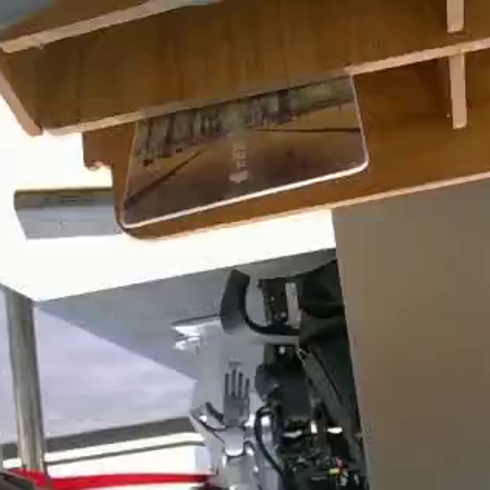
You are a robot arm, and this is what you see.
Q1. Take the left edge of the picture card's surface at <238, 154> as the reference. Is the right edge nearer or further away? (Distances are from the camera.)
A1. nearer

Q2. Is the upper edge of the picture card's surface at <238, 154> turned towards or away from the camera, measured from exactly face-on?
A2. away from the camera

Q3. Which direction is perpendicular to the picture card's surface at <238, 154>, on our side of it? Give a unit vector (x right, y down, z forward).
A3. (-0.28, -0.70, -0.66)

